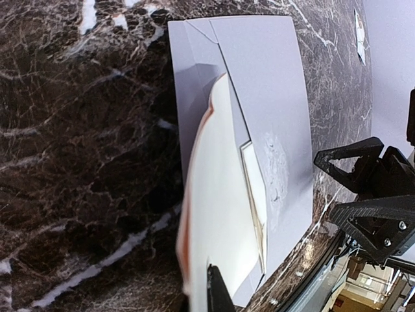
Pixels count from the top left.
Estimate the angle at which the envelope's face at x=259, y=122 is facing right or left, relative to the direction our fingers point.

right by 41°

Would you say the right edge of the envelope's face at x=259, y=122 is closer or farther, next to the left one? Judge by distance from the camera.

farther

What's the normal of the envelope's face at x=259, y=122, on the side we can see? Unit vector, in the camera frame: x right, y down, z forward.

x=0.66, y=0.15, z=-0.74

